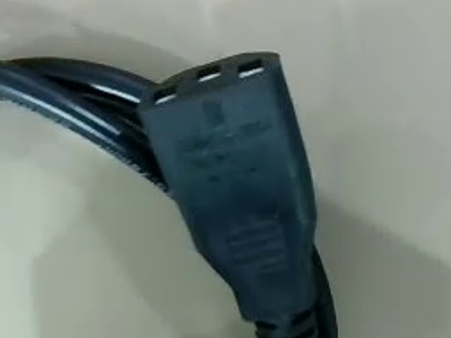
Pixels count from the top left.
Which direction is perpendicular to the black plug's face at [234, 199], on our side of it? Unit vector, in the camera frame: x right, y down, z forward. x=-0.05, y=0.45, z=-0.89
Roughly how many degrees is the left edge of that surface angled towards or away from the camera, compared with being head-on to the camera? 2° away from the camera
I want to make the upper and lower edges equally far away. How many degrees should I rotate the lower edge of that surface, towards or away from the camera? Turn it 29° towards the camera
